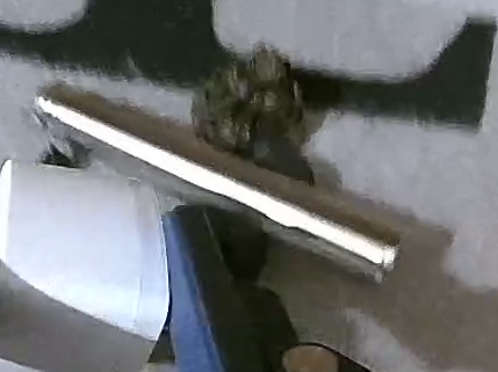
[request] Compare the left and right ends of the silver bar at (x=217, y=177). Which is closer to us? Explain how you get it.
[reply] Ends: right (x=396, y=257); left (x=37, y=94)
Axis, left to right (right, down, forward): x=0.88, y=0.40, z=-0.24
Result: The right end
